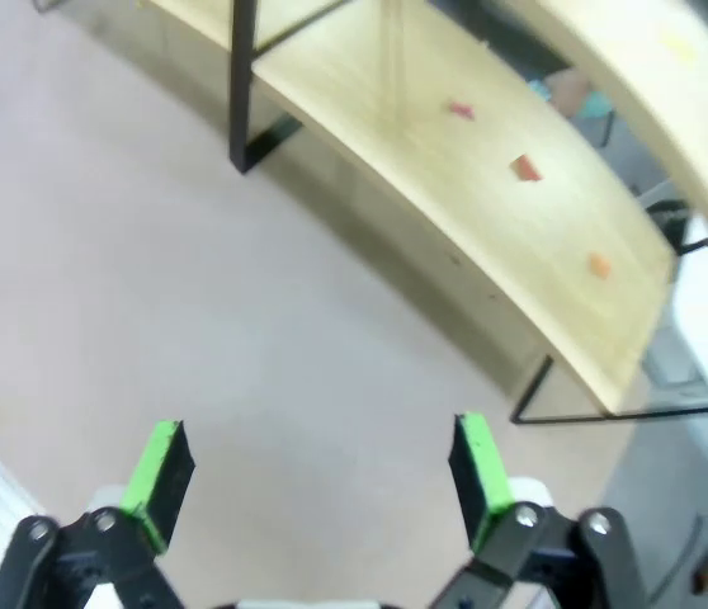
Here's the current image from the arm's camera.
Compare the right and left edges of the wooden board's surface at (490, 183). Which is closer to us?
Left.
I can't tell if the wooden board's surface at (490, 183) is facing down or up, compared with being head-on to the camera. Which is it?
Up.
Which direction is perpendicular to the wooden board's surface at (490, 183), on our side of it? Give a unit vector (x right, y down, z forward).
[0.26, -0.20, -0.94]
